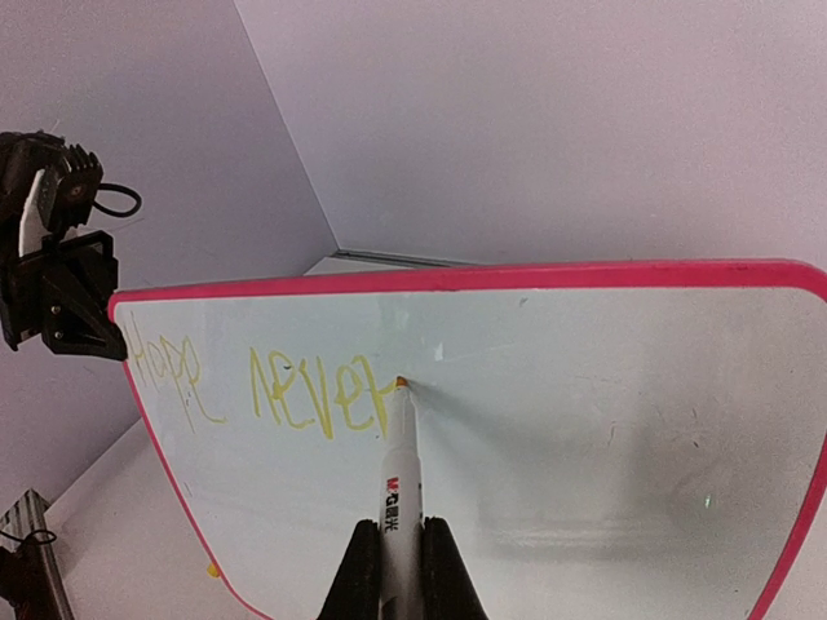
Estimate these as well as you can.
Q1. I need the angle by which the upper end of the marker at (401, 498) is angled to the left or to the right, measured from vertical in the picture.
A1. 0 deg

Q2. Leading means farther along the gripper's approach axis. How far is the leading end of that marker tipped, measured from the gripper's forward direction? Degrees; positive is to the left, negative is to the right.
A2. 0

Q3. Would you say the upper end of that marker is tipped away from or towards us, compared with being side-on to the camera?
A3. Away

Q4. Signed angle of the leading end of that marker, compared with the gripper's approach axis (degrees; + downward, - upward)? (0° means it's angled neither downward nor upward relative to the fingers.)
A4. 5

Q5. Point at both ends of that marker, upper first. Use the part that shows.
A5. (401, 377) and (401, 619)

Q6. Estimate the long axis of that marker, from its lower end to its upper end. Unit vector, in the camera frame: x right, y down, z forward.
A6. [-0.02, -0.36, 0.93]

